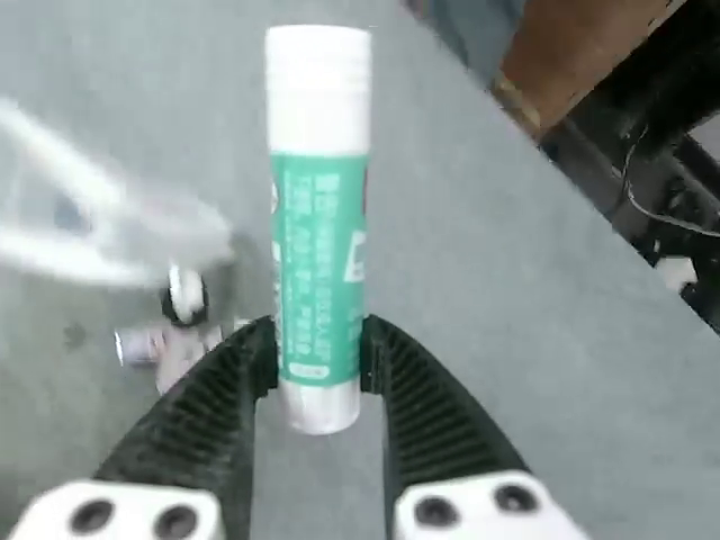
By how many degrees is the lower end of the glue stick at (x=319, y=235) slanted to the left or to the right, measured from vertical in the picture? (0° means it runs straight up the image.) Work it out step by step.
Ends: lower (x=318, y=434); upper (x=319, y=25)
Result: 0°
